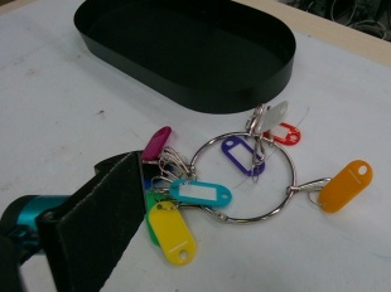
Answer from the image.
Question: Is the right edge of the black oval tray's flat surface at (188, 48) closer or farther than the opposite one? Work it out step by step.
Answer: Normal (right, down, forward): (-0.17, -0.59, -0.79)
Result: Closer.

